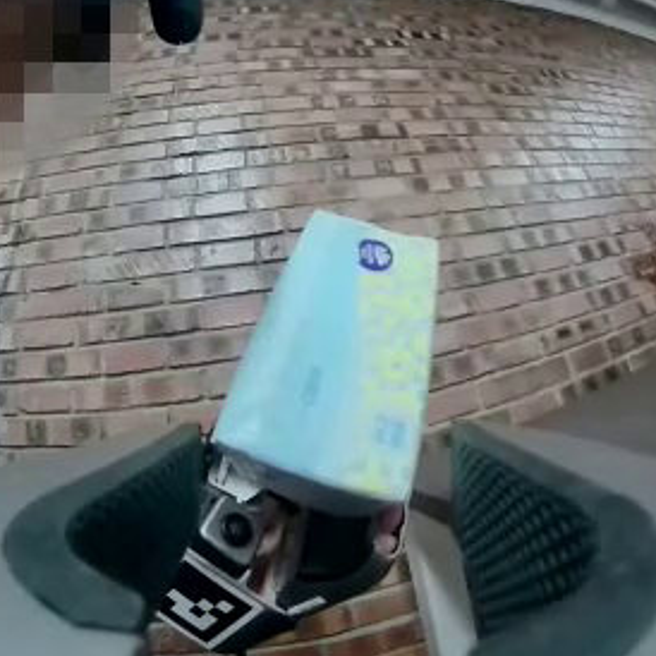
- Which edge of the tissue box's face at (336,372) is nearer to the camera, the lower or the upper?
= the lower edge
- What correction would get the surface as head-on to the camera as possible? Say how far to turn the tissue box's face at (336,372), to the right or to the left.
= turn it 9 degrees to the left
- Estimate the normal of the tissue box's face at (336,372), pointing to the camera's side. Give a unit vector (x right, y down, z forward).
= (0.13, -0.45, -0.88)
